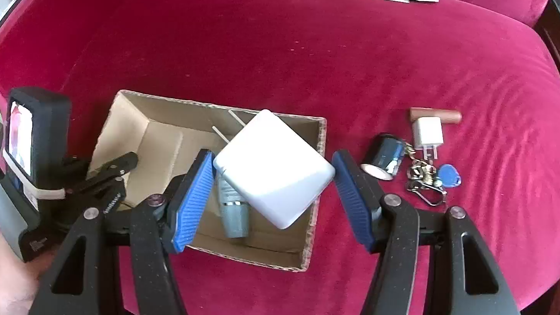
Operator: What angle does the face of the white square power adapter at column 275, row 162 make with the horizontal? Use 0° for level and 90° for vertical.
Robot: 10°
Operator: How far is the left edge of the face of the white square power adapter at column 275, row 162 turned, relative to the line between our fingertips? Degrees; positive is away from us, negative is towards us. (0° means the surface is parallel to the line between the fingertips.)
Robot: 1
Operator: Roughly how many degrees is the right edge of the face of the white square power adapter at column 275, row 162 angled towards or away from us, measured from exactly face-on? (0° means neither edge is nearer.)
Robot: 1° towards
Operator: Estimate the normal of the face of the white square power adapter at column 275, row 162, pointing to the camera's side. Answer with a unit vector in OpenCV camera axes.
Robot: [0.00, -0.12, -0.99]
